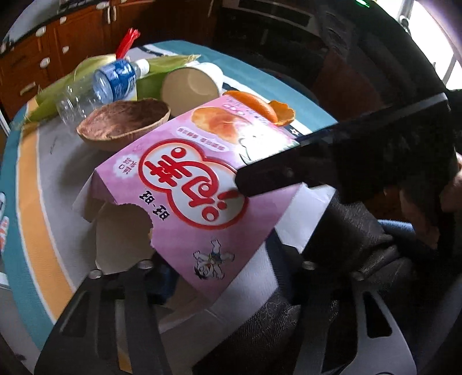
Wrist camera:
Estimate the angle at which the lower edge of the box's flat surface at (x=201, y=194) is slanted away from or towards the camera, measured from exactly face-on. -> Towards by 29°
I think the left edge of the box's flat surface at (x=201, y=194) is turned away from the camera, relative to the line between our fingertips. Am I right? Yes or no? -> No
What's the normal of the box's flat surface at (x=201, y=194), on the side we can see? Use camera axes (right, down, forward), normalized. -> (0.21, -0.51, -0.83)
